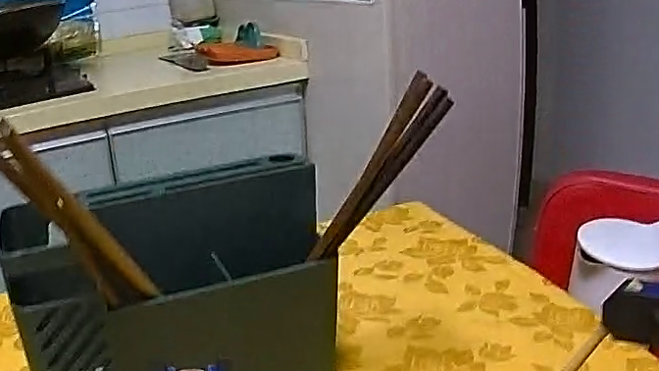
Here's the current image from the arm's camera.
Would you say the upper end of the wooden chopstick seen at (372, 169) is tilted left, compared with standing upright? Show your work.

Ends: upper (425, 74); lower (317, 264)
Axis, lower to upper (right, down, forward): [0.46, -0.82, -0.34]
Up: [-0.02, -0.94, -0.35]
Result: no

